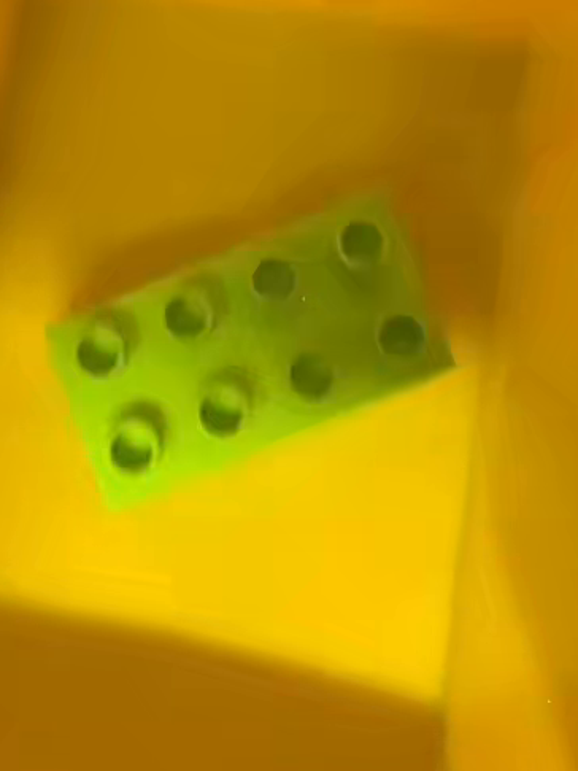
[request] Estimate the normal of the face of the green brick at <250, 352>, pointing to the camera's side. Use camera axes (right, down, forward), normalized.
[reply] x=0.09, y=-0.07, z=-0.99
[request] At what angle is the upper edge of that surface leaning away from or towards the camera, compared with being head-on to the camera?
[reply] 6 degrees away from the camera
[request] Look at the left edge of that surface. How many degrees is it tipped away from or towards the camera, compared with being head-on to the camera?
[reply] 3 degrees towards the camera
